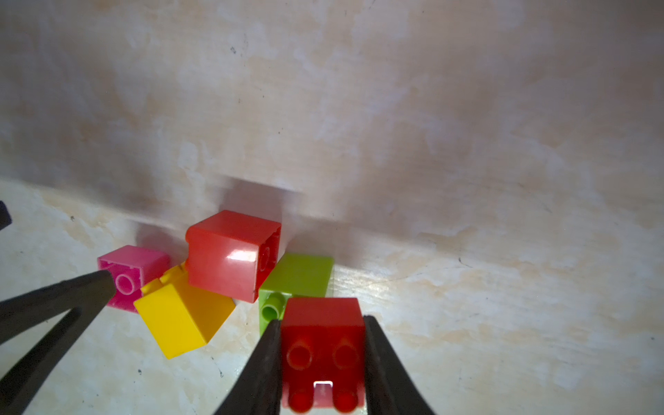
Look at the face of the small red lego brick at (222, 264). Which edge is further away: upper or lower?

Lower

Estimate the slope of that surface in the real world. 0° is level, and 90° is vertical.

0°

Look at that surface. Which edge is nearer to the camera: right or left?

Right

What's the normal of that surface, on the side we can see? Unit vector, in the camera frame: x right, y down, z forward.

x=-0.13, y=0.24, z=-0.96

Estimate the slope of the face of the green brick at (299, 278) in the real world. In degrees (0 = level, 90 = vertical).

90°

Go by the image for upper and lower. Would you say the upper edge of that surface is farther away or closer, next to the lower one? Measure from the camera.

Farther away

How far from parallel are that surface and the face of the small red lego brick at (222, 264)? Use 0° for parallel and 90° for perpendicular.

90°

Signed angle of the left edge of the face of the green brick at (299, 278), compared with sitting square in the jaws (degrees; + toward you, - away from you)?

6

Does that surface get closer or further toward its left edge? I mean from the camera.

Closer

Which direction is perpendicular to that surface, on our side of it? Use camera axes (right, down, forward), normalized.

x=0.13, y=-0.96, z=-0.26

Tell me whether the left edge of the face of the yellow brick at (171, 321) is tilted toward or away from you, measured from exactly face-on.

Away

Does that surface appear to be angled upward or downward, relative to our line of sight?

Down

